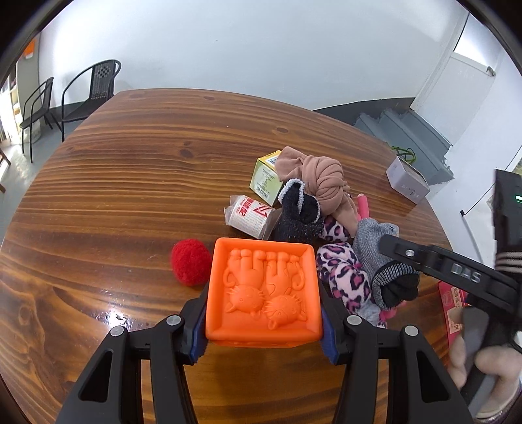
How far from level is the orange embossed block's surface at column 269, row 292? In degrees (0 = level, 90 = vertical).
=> 6 degrees
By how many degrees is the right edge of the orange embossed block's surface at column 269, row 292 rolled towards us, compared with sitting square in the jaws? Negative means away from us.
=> -8
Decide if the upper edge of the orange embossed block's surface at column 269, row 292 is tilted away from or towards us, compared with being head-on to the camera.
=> Away
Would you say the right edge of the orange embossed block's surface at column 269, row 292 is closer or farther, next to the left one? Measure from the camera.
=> Farther
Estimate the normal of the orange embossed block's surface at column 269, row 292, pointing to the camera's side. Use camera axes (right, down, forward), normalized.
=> [0.14, -0.64, -0.76]
